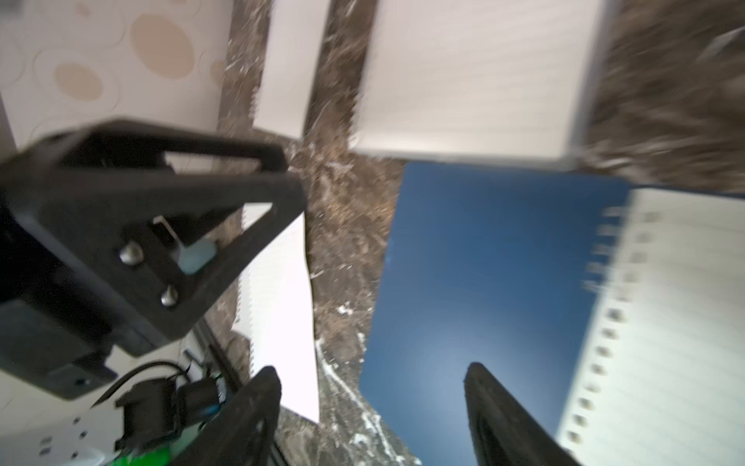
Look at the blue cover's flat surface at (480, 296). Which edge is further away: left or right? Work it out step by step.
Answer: Normal (right, down, forward): x=-0.67, y=-0.04, z=-0.74
Result: the left edge
